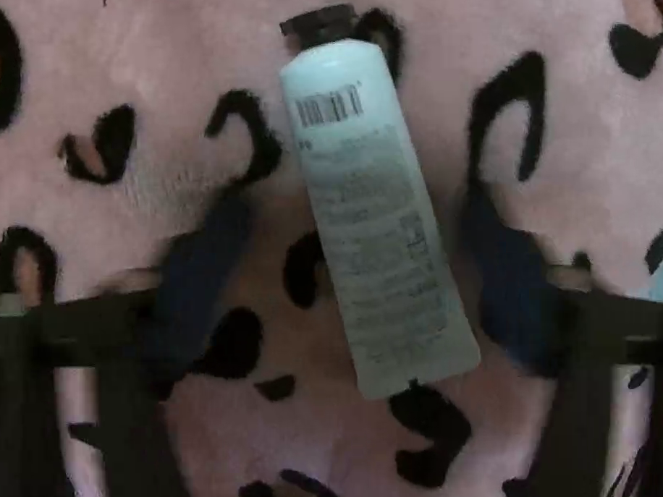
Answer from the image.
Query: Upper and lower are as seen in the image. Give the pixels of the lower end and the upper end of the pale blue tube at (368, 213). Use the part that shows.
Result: (421, 388) and (318, 34)
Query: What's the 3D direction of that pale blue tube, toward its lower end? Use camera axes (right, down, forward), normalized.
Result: x=0.28, y=0.87, z=0.40
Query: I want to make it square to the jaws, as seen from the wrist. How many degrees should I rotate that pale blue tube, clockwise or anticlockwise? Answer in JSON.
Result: {"turn": "clockwise", "degrees": 16}
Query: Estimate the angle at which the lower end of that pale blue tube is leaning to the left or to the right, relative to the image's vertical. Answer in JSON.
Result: {"direction": "right", "degrees": 16}
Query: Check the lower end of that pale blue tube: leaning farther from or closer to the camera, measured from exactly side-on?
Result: farther
